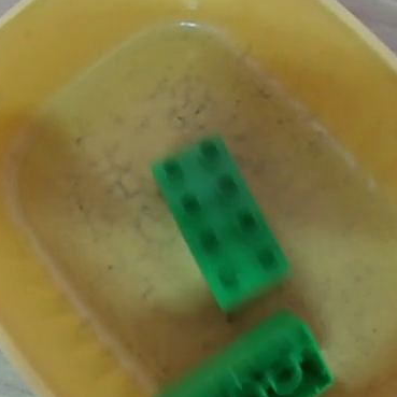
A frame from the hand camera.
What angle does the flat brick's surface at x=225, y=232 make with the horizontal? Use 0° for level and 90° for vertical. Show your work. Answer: Normal (right, down, forward): [-0.06, -0.24, -0.97]
Up: [-0.05, -0.25, -0.97]
Result: 1°
